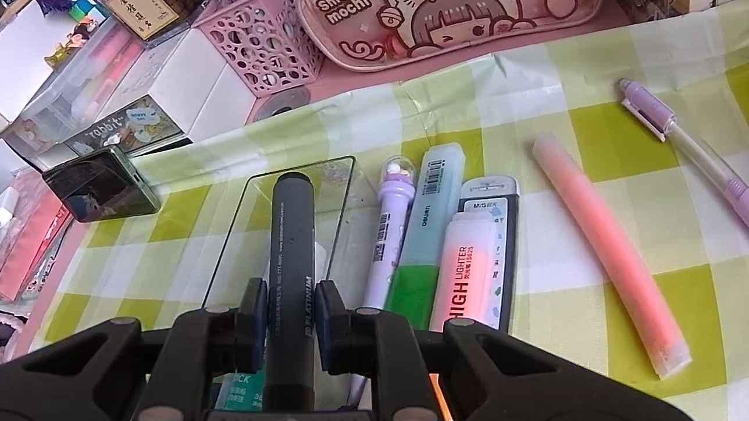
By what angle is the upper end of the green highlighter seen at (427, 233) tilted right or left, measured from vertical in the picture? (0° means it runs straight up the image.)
right by 13°
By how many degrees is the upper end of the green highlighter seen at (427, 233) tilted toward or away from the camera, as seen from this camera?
away from the camera by 30°
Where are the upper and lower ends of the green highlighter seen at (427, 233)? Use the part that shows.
(446, 141) and (402, 325)
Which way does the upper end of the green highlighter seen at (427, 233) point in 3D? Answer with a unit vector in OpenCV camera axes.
x=0.26, y=-0.83, z=0.49
